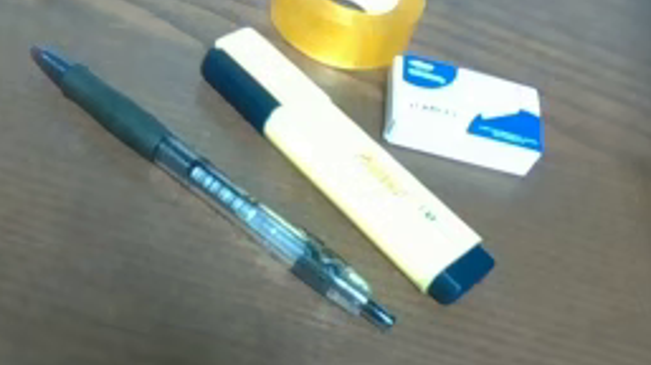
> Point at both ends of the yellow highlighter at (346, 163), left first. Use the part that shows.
(217, 40) and (473, 285)
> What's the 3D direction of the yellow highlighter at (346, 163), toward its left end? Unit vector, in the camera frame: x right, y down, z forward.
[-0.69, -0.67, 0.29]
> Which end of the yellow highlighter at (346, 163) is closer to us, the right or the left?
right
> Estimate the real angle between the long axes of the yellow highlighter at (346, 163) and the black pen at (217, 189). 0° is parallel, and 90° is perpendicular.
10 degrees
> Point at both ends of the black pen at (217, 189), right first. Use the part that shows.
(392, 323) and (33, 50)
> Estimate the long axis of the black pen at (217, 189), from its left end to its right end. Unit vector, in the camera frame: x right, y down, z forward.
[0.79, 0.58, -0.18]
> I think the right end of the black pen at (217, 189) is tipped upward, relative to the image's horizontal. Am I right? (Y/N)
N
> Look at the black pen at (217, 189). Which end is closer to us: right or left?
right
